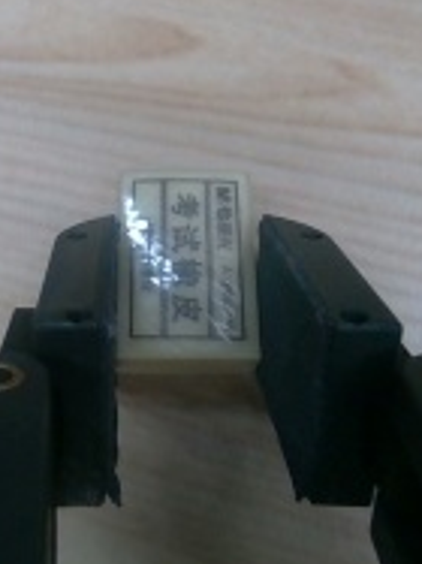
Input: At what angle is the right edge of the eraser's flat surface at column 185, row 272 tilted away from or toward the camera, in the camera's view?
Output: Away from the camera by 8 degrees
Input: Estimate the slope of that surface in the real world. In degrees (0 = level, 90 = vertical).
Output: 5 degrees
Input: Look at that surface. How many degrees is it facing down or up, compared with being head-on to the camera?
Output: Up by 19 degrees
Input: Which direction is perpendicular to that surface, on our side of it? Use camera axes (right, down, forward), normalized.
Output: (0.16, -0.31, -0.94)
